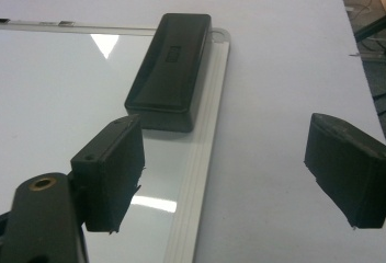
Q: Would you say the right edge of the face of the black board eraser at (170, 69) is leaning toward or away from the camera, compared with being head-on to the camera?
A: Toward the camera.
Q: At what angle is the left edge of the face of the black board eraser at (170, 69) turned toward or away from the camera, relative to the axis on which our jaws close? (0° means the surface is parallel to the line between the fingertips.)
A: Away from the camera by 3 degrees.
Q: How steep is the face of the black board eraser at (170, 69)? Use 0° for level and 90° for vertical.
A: 1 degree.
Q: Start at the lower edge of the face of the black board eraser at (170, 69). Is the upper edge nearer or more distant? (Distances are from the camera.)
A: More distant.
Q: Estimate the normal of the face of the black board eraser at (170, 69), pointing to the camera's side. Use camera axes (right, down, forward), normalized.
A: [-0.09, -0.54, -0.83]
